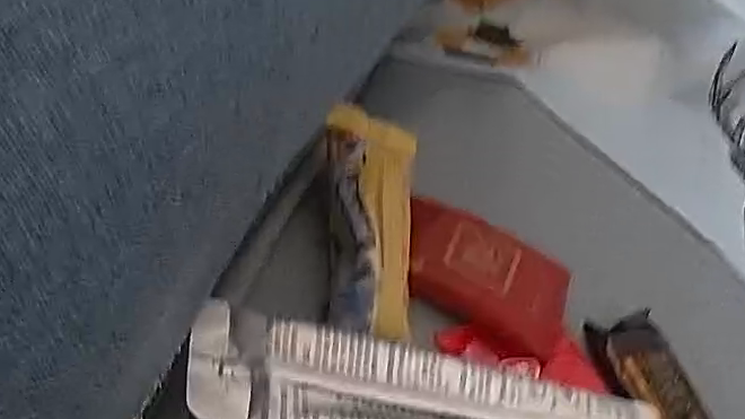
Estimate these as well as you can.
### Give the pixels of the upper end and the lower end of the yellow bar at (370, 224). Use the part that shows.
(372, 105) and (370, 343)

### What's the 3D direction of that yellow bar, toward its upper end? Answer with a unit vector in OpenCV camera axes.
(-0.01, -0.75, 0.66)

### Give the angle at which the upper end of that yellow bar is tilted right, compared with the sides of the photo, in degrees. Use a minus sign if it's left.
1

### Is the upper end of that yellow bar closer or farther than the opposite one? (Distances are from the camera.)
farther

